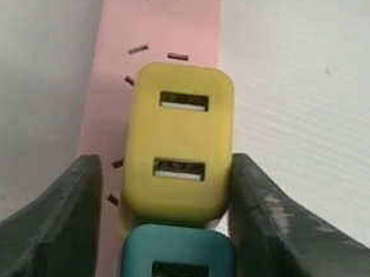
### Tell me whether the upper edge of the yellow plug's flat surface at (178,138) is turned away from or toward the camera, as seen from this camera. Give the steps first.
Normal (right, down, forward): x=0.11, y=-0.35, z=-0.93
Result: Away

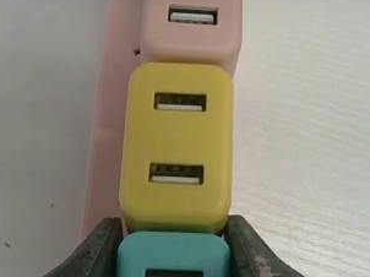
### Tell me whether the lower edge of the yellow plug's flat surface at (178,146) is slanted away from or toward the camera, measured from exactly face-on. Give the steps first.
Normal (right, down, forward): x=0.00, y=-0.37, z=-0.93
Result: Toward

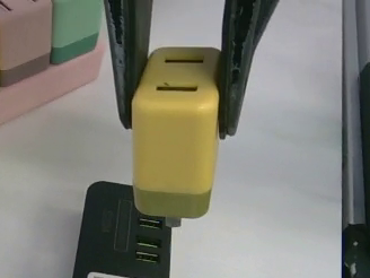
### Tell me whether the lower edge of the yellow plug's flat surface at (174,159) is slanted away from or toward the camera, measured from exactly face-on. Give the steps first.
Normal (right, down, forward): x=-0.07, y=0.53, z=-0.85
Result: Away

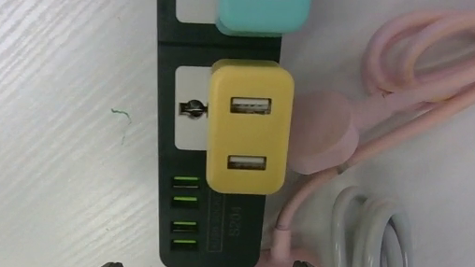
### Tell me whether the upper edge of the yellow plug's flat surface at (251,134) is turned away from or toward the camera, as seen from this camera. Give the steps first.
Normal (right, down, forward): x=0.03, y=0.20, z=-0.98
Result: Toward

